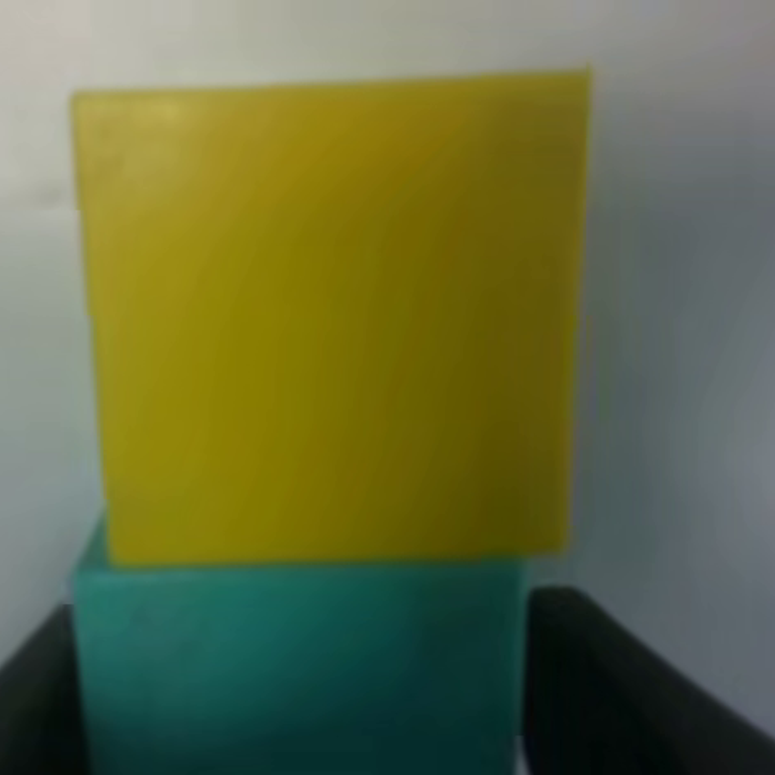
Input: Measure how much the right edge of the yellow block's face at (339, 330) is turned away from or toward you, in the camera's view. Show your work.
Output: Normal (right, down, forward): [0.11, 0.30, -0.95]
Result: 4 degrees away from me
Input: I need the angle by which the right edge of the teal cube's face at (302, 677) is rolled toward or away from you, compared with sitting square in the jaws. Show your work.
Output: Normal (right, down, forward): [0.10, 0.32, -0.94]
Line between the fingertips: [0.99, 0.01, 0.15]
Result: 2 degrees toward me
